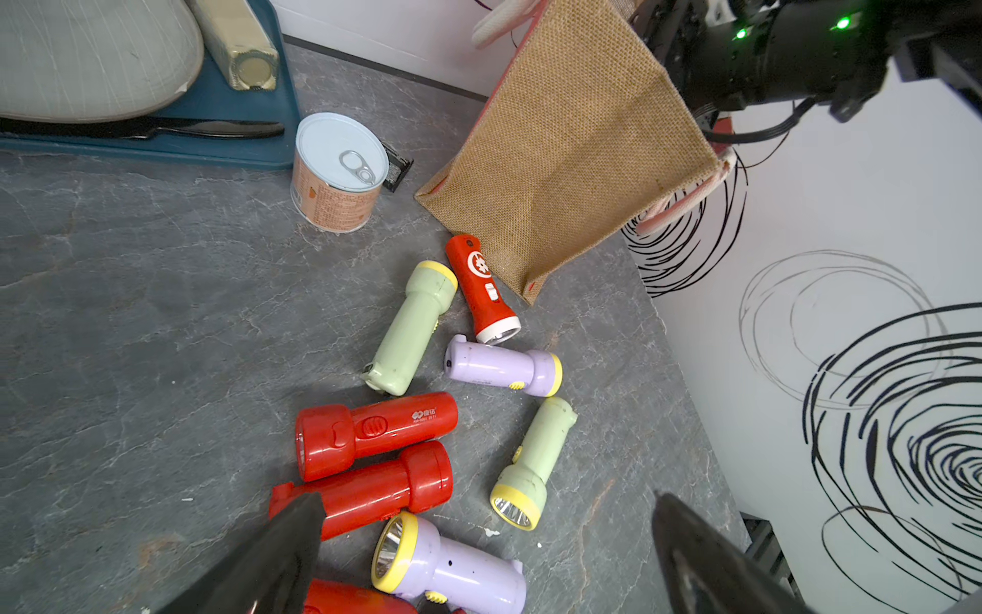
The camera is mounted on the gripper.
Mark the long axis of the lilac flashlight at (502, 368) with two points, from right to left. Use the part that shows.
(561, 379) and (444, 357)
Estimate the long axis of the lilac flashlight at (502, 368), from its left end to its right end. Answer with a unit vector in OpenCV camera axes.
[0.88, 0.22, 0.41]
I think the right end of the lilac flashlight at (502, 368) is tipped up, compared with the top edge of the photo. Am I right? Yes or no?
No.
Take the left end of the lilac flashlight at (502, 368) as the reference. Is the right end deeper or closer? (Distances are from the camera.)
Deeper.
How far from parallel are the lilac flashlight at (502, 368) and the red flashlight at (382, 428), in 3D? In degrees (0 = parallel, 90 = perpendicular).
21 degrees.
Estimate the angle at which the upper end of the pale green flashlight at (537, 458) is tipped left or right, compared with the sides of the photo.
Right by 24 degrees.
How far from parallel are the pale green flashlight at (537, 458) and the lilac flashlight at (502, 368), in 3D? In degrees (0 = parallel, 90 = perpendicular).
53 degrees.
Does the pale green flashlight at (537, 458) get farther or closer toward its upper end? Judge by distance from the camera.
Farther.
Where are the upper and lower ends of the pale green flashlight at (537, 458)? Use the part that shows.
(563, 399) and (509, 523)
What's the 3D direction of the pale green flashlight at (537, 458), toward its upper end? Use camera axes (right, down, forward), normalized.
[0.47, -0.51, 0.72]
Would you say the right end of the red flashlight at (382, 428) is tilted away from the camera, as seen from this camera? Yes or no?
Yes.
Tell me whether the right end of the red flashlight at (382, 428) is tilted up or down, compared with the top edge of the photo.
Up.
